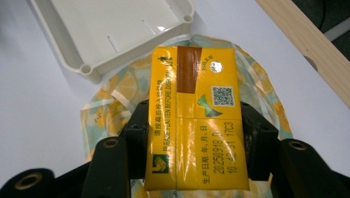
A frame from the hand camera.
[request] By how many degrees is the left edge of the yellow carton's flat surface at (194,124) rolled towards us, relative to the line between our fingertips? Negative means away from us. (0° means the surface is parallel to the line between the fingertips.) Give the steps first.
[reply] Normal (right, down, forward): [0.01, -0.28, -0.96]
Line between the fingertips: [1.00, 0.01, 0.01]
Result: 0
